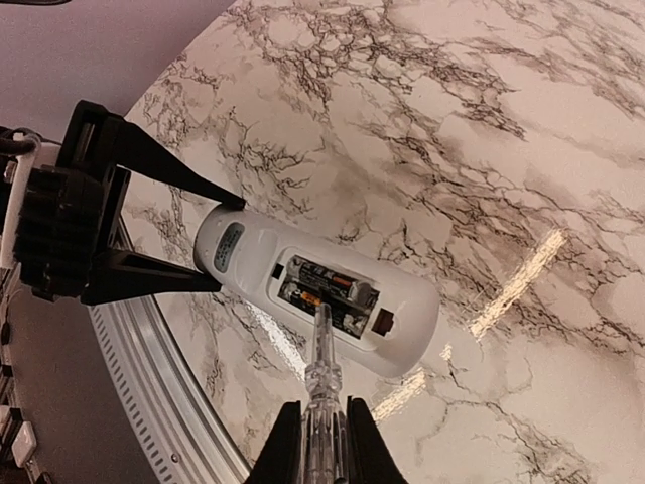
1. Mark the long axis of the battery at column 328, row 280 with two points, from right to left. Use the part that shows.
column 369, row 297 and column 287, row 263
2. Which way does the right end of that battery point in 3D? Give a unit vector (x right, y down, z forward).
x=0.82, y=0.29, z=-0.49
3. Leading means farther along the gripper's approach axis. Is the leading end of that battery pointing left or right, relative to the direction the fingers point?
left
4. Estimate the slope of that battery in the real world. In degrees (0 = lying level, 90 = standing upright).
2°
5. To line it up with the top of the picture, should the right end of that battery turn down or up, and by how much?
turn it 23° up
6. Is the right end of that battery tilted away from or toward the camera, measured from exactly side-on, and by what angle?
27° toward the camera
